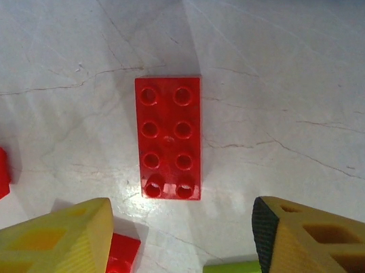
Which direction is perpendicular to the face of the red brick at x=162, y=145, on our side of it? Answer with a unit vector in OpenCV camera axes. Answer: [-0.11, 0.29, -0.95]
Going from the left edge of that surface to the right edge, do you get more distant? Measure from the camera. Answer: no
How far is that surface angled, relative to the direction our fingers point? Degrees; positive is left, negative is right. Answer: 7
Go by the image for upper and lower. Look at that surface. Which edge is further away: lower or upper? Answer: the lower edge
